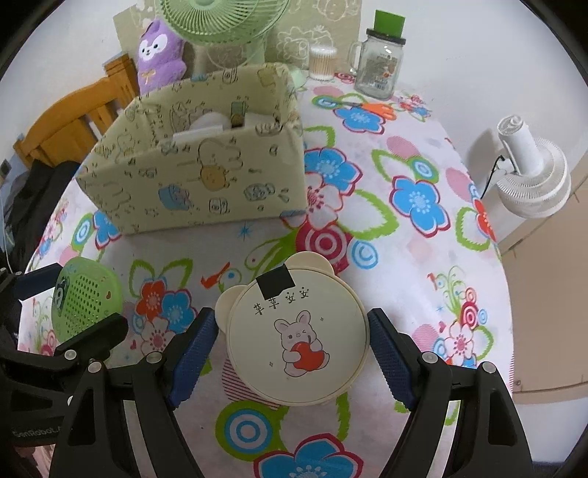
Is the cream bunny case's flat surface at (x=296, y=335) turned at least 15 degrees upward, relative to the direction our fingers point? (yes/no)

yes

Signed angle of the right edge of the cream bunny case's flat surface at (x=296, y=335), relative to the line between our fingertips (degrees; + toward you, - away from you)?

0

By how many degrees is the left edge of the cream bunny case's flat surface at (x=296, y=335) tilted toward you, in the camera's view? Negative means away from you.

1

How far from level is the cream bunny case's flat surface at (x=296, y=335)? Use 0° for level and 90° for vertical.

2 degrees

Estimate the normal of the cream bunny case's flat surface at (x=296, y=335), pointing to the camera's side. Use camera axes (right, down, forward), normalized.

(0.00, -0.45, -0.89)

